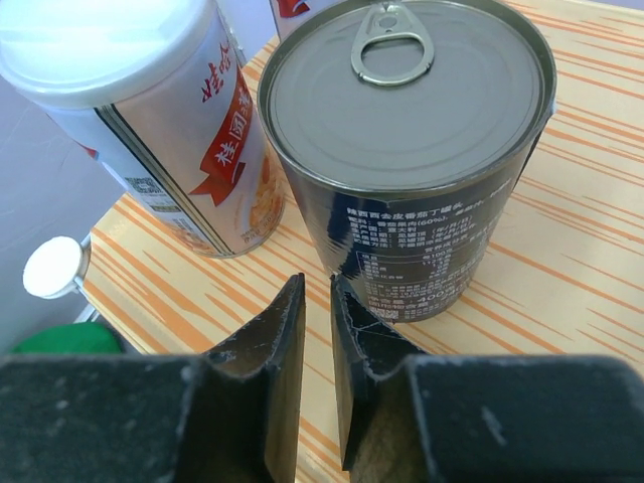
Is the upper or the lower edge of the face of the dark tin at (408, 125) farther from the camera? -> the upper edge
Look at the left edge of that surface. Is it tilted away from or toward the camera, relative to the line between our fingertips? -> away from the camera
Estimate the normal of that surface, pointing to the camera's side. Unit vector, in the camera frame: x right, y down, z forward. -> x=-0.17, y=-0.42, z=-0.89
